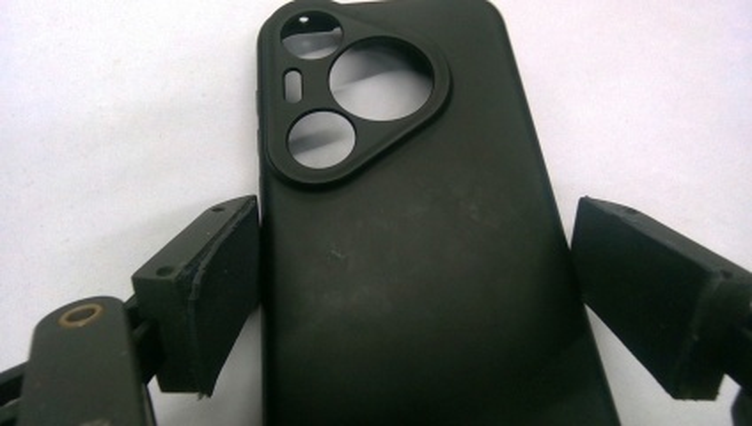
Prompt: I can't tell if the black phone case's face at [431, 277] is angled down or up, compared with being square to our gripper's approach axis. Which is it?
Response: Up

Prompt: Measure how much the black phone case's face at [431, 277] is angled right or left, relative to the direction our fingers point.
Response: 1 deg right

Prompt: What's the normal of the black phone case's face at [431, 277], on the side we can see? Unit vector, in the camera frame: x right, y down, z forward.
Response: [0.01, -0.30, -0.95]

